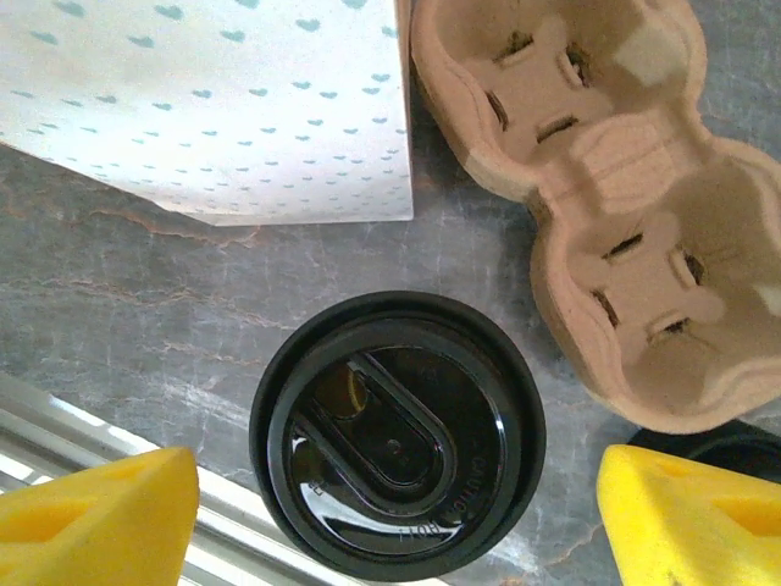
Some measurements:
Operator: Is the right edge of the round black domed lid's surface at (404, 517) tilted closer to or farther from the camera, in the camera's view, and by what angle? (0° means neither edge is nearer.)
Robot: Closer by 4°.
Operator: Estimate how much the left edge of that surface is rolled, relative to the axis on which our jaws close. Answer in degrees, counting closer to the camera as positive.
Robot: -5
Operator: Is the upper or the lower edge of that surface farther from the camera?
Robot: Lower.
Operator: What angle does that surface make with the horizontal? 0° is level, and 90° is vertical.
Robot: 6°.
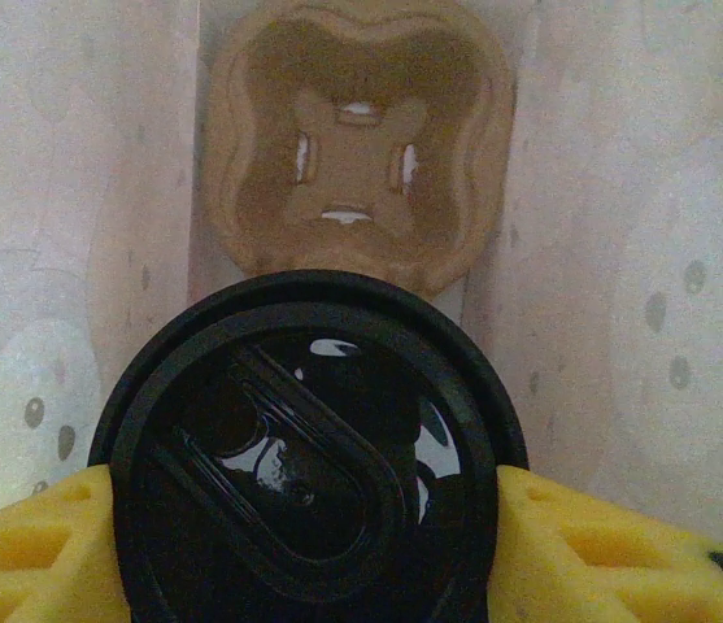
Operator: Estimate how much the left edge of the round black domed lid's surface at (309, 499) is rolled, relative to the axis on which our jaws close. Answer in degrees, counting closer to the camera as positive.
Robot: -2
